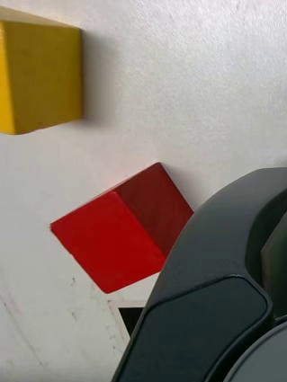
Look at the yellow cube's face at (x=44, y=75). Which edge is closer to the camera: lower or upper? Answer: upper
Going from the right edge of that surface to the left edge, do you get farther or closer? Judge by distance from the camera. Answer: closer
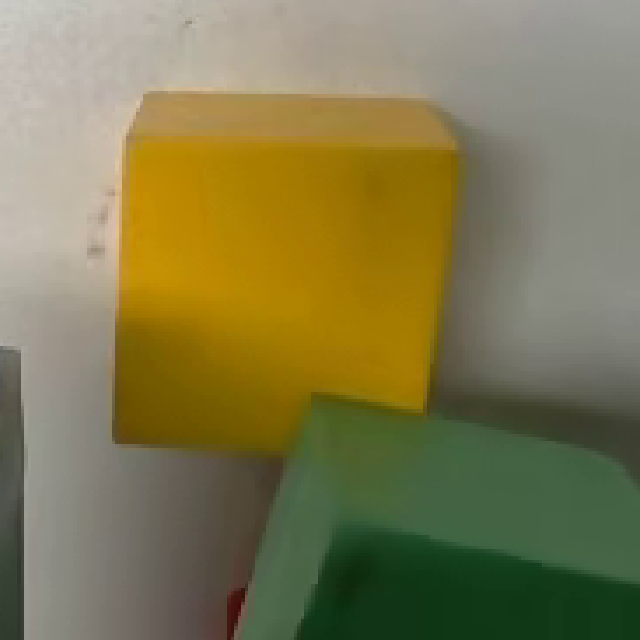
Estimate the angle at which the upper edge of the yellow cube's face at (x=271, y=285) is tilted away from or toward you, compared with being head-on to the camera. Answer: 14 degrees toward
